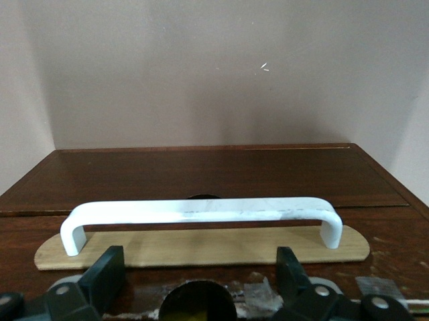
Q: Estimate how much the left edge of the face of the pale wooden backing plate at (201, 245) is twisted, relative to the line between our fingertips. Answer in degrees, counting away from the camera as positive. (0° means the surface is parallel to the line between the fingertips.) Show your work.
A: Normal (right, down, forward): (-0.02, -0.87, -0.50)
Line between the fingertips: (1.00, -0.02, -0.01)
Result: 0
